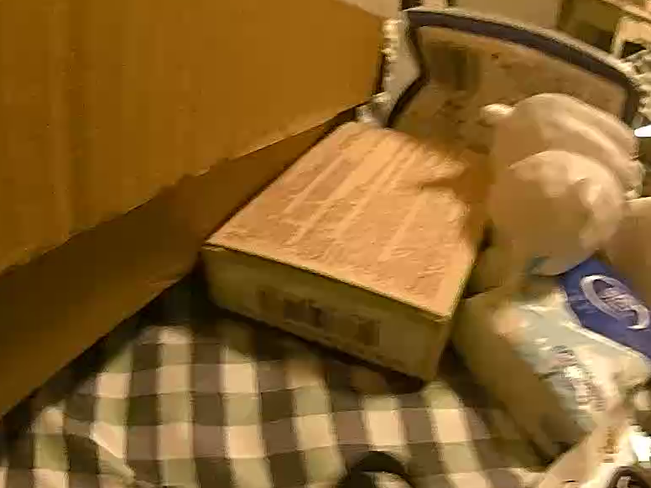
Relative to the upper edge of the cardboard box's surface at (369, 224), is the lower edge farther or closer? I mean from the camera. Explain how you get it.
Normal (right, down, forward): x=0.03, y=-0.80, z=-0.59
Result: closer

